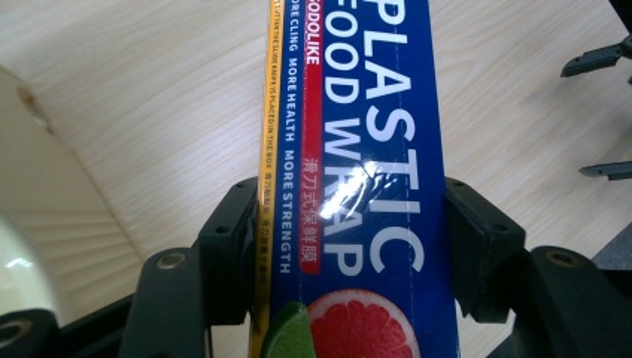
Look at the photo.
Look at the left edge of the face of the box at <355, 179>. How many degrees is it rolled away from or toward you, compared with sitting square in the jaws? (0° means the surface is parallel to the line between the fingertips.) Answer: 5 degrees toward me
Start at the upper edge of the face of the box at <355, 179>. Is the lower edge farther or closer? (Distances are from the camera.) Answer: Closer
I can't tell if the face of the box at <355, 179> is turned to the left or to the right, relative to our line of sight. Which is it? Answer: To the right
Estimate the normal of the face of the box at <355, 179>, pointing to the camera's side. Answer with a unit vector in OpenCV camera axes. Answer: [0.09, -0.32, -0.94]
